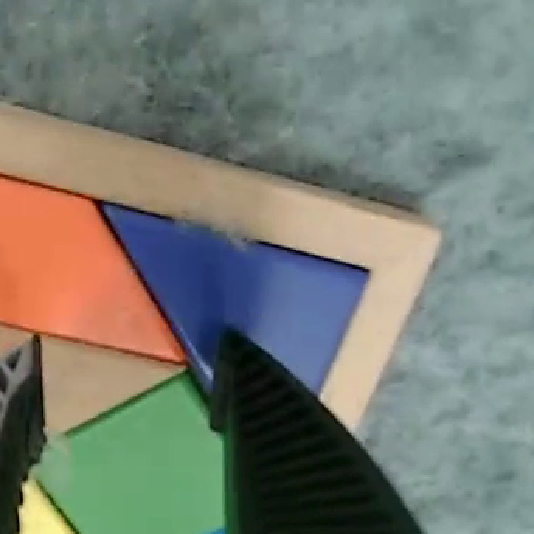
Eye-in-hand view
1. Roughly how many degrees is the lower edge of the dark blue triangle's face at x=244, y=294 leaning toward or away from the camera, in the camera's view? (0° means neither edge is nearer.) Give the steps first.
Normal (right, down, forward): [0.24, 0.34, -0.91]
Result: 23 deg away
